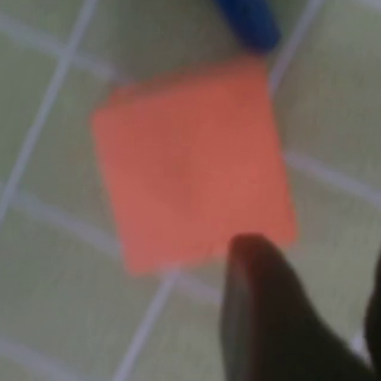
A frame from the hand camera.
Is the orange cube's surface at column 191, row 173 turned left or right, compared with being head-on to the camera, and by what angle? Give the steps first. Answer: Normal (right, down, forward): (-0.03, 0.23, -0.97)
Result: 1° left.
